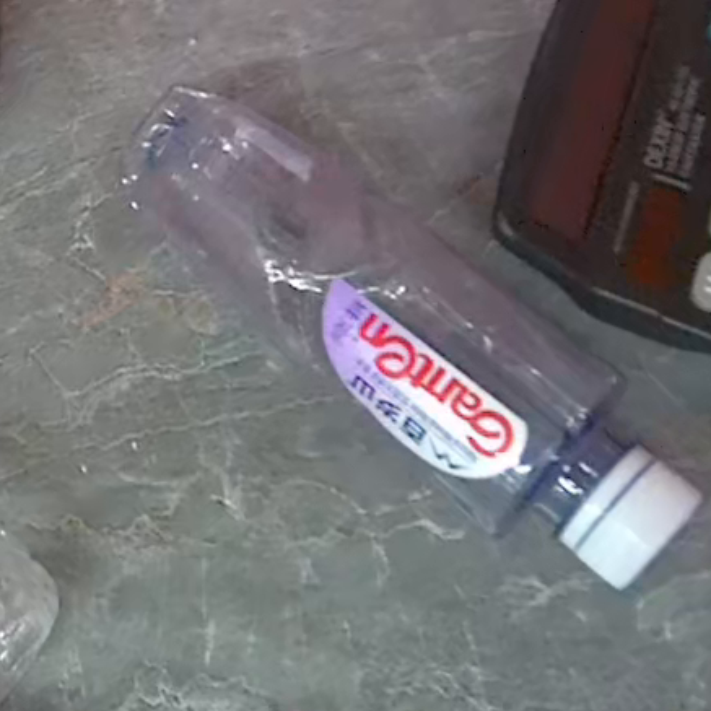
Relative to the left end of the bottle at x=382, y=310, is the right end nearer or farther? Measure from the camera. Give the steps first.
Ends: right x=661, y=550; left x=152, y=112
Axis, left to right (right, down, forward): x=0.71, y=0.64, z=-0.29
Result: Nearer.
